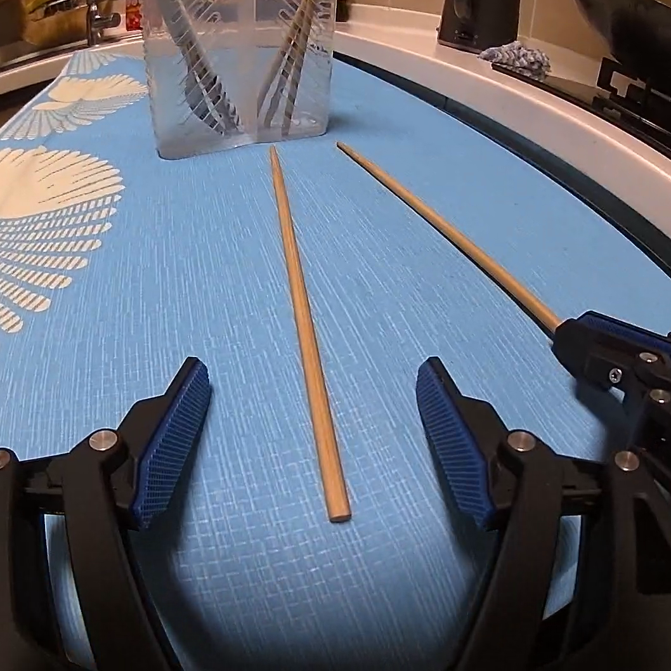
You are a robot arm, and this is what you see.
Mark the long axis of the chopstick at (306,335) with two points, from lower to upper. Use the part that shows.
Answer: (342,521) and (274,146)
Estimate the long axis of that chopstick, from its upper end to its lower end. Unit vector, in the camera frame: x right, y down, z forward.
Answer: [0.19, 0.74, -0.65]
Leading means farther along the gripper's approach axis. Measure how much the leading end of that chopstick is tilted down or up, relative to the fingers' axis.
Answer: up by 23°
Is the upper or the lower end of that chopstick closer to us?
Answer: lower
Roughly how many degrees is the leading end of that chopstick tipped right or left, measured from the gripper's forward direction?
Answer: left by 9°
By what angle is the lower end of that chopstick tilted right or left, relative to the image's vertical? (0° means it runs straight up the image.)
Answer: right by 10°
